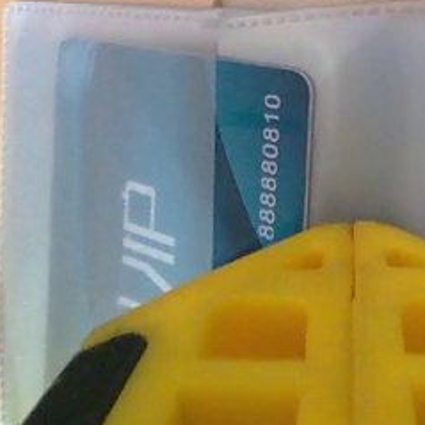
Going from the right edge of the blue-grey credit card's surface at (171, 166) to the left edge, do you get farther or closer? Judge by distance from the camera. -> farther
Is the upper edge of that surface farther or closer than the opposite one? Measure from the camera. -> closer
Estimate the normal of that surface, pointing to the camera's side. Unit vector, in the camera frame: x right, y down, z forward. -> (-0.68, 0.21, -0.70)
